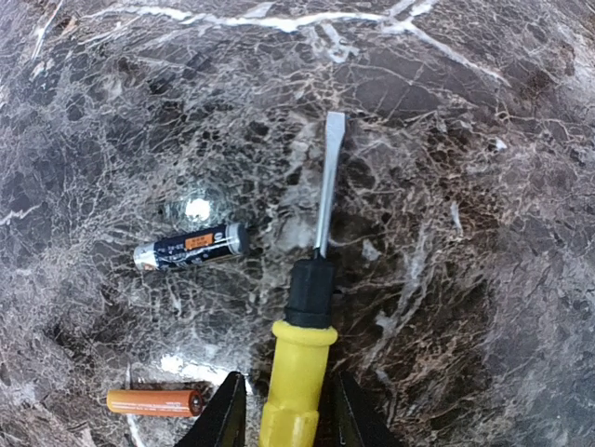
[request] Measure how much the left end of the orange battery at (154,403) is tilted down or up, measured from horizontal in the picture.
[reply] 2° up
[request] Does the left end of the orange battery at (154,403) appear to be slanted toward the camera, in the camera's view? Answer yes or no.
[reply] no
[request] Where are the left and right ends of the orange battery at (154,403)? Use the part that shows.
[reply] (107,400) and (202,404)
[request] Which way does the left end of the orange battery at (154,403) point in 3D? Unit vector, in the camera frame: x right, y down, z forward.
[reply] (-0.96, 0.24, 0.14)
